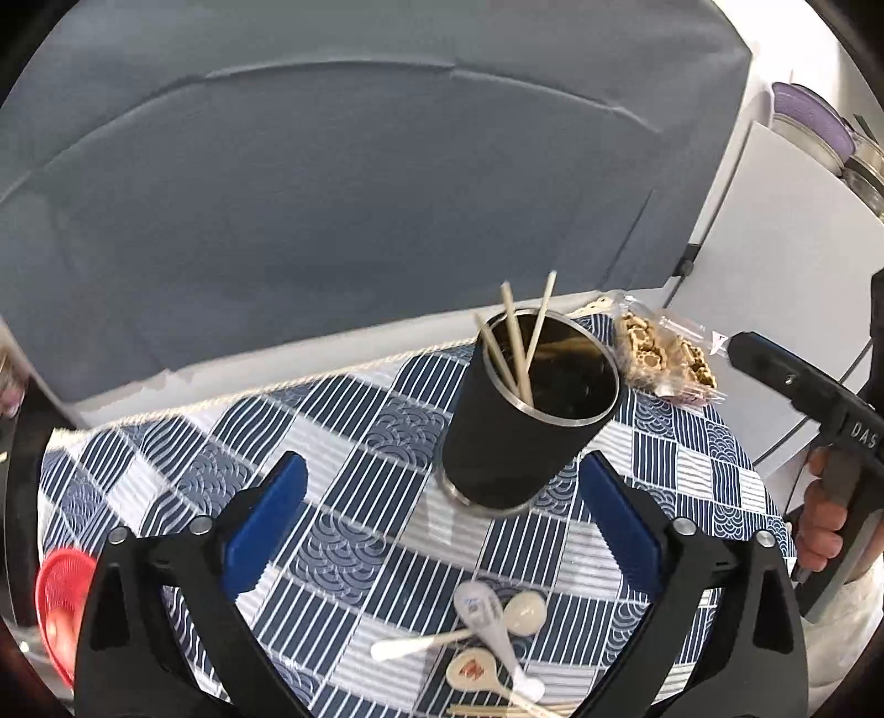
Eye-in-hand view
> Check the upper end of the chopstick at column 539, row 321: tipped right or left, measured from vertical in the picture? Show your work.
Ends: upper column 553, row 270; lower column 524, row 372
Result: right
